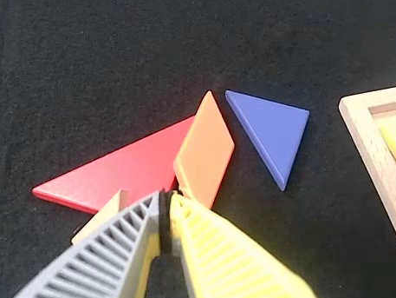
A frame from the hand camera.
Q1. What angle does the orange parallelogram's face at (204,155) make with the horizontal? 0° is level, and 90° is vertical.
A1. 43 deg

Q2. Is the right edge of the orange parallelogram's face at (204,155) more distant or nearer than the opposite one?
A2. more distant

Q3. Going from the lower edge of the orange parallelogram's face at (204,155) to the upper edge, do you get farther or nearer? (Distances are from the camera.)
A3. farther

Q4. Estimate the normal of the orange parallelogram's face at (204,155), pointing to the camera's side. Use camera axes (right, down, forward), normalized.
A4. x=0.62, y=-0.29, z=-0.73

